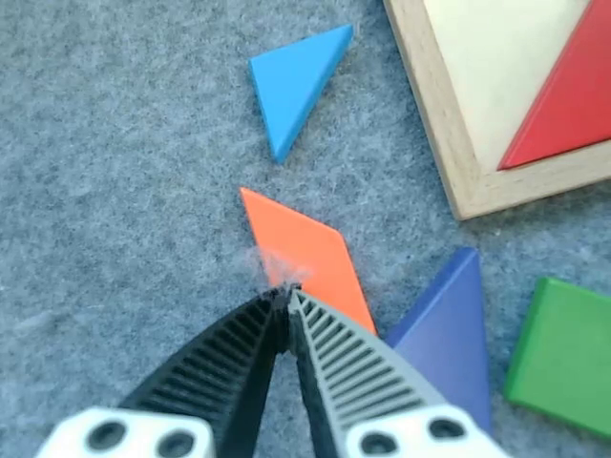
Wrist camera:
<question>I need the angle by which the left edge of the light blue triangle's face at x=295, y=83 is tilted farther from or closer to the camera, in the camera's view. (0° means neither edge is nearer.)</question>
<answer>farther by 10°</answer>
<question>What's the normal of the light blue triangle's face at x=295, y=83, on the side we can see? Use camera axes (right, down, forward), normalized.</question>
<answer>[-0.14, -0.07, -0.99]</answer>
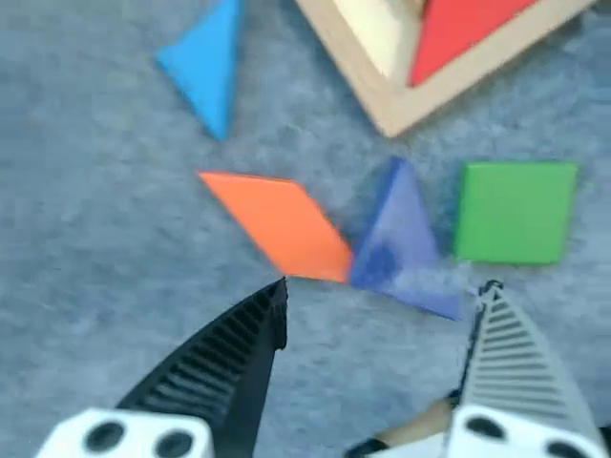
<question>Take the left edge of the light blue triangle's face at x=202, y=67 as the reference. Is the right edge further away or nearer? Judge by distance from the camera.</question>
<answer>nearer</answer>
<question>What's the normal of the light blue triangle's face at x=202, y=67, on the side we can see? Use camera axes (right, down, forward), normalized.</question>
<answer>[-0.10, 0.26, -0.96]</answer>
